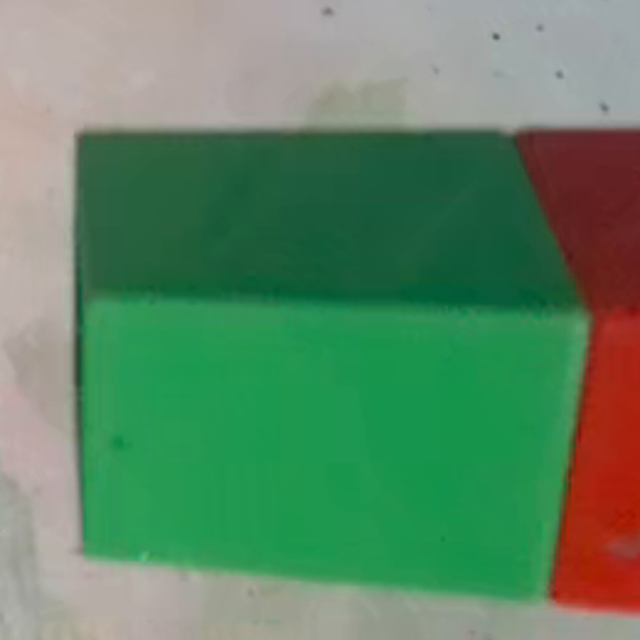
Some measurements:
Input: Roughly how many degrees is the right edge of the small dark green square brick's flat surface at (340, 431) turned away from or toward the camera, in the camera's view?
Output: 4° away
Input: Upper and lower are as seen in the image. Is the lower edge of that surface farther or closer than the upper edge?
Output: farther
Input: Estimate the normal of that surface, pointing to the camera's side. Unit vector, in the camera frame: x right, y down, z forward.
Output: (0.06, 0.44, -0.89)
